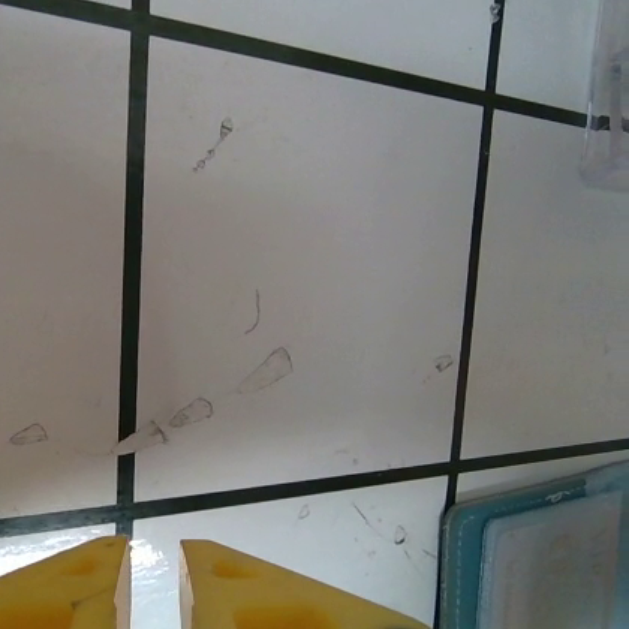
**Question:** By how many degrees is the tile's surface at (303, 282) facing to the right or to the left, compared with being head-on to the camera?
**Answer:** right by 38 degrees

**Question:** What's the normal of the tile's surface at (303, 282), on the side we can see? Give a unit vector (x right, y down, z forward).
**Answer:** (0.62, 0.07, -0.78)

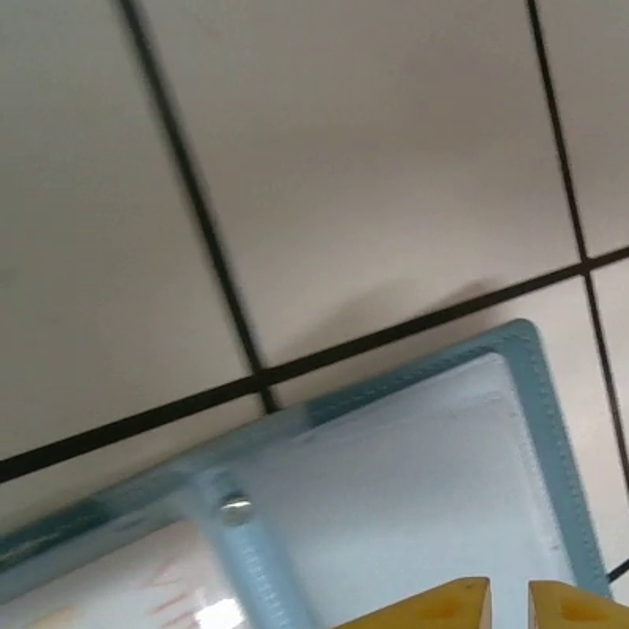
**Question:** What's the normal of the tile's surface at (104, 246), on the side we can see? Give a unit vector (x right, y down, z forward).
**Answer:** (0.33, -0.01, -0.95)

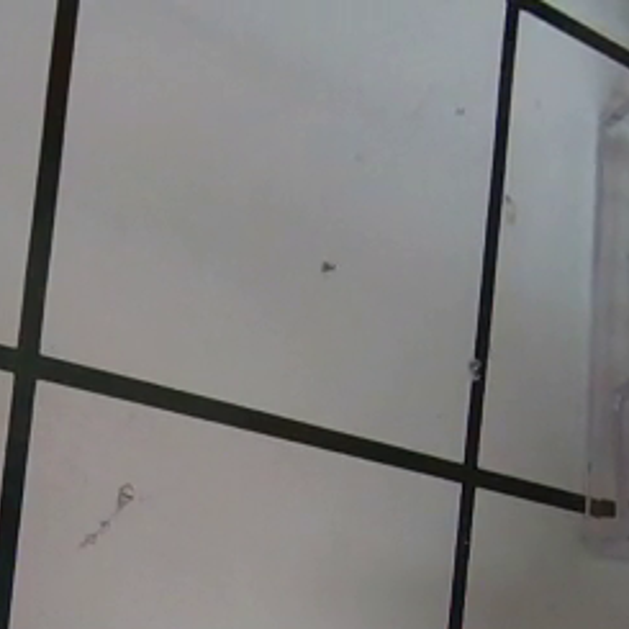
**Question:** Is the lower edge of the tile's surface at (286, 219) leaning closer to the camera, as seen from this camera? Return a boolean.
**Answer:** true

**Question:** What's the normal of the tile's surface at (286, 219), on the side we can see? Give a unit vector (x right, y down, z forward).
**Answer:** (0.66, -0.22, -0.72)

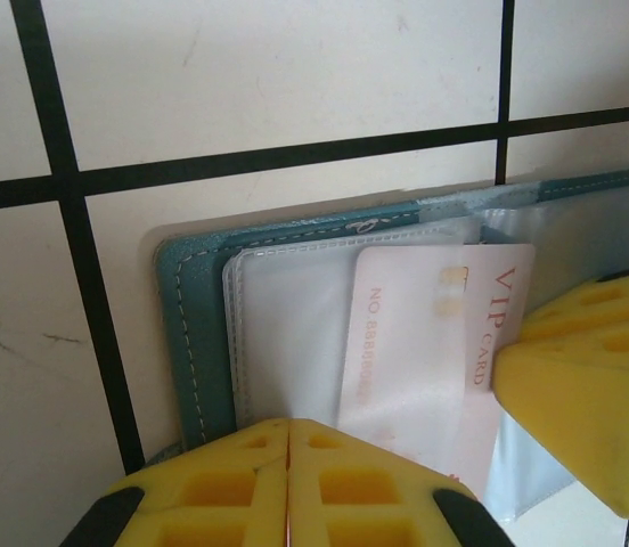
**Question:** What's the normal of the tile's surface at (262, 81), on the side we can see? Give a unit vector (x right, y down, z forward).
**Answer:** (0.51, 0.23, -0.83)

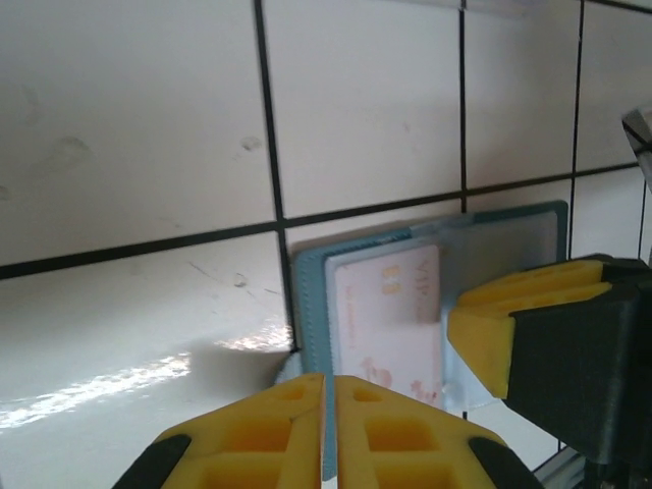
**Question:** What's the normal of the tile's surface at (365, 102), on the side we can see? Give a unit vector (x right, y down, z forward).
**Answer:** (0.51, 0.14, -0.85)

